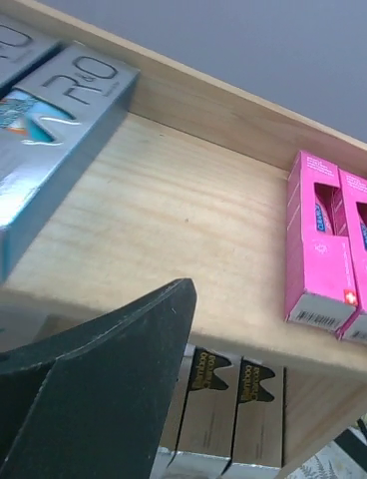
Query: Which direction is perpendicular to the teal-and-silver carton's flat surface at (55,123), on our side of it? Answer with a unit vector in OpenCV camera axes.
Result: (0.24, -0.67, -0.71)
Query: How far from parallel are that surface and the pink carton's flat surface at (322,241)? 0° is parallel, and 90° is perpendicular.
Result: 1°
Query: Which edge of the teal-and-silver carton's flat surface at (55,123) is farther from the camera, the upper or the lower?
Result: the upper edge
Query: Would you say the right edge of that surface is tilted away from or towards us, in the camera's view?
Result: away from us
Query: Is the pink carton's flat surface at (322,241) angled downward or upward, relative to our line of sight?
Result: upward
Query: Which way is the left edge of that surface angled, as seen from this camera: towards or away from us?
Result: towards us
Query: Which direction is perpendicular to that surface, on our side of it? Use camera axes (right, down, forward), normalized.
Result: (0.23, -0.68, -0.70)
